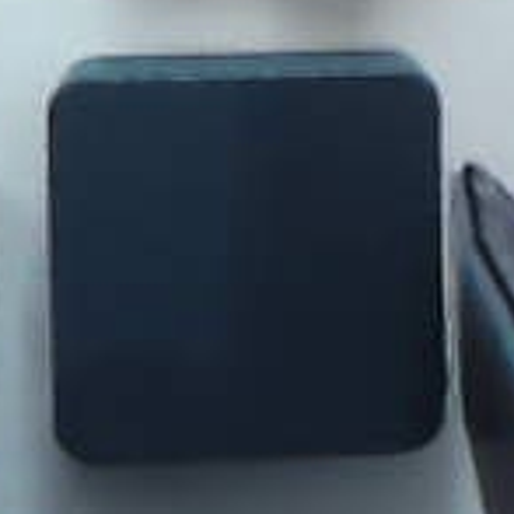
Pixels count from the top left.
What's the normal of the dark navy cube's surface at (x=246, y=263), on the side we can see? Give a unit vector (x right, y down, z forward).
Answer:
(-0.02, 0.27, -0.96)
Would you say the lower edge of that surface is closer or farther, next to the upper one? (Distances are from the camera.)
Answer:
farther
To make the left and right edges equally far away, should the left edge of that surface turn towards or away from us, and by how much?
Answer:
turn it towards us by 1°
